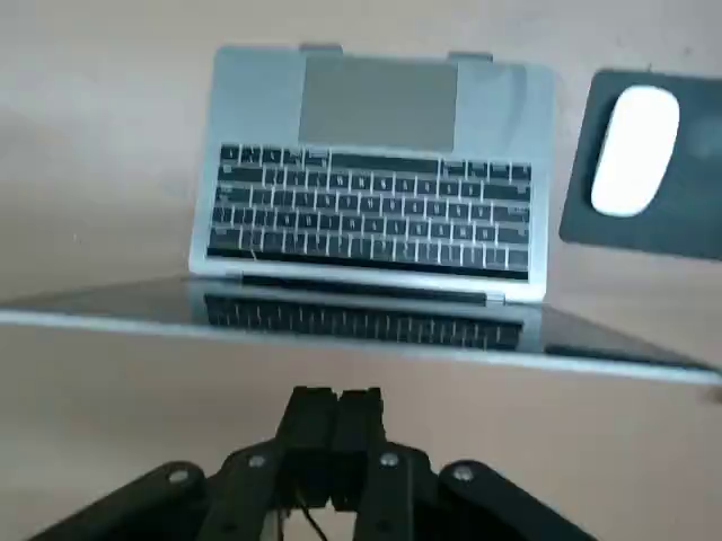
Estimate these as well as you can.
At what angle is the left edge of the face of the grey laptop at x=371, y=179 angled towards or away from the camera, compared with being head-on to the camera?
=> 2 deg away
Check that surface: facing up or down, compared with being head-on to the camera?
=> Up
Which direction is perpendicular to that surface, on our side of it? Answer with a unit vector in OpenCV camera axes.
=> (-0.05, -0.10, -0.99)
